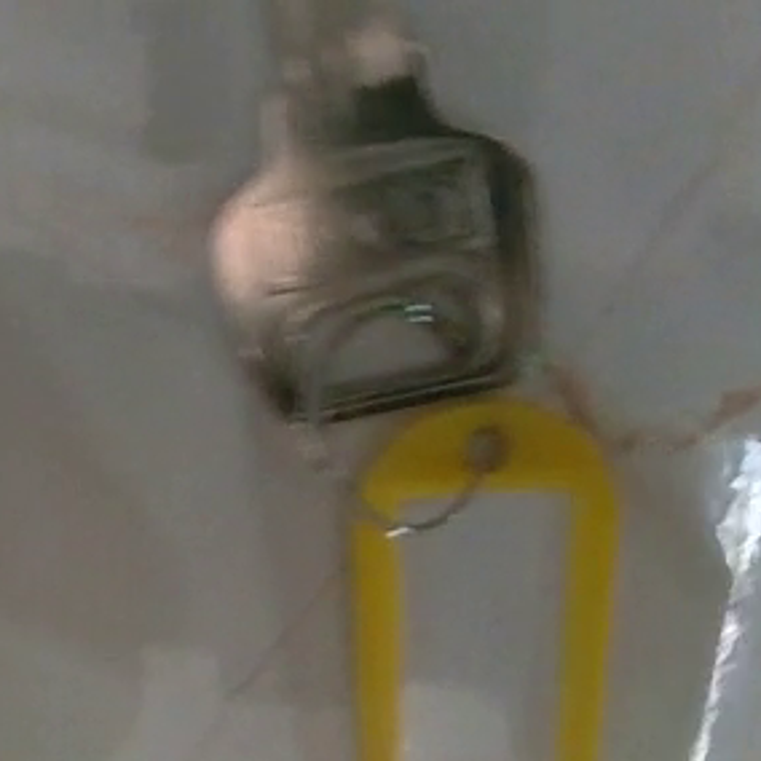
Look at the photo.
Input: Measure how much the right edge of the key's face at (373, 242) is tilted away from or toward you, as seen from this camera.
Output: 0 degrees
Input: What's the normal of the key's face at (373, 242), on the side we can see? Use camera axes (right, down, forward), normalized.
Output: x=0.01, y=0.17, z=-0.98
